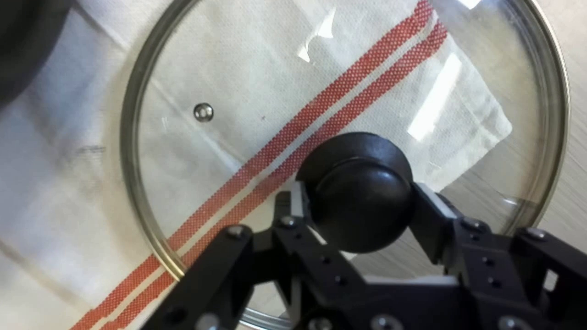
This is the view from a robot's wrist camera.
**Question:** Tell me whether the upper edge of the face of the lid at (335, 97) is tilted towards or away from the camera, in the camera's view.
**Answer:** towards the camera

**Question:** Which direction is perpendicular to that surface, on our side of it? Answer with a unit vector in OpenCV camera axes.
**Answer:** [0.02, 0.33, -0.94]

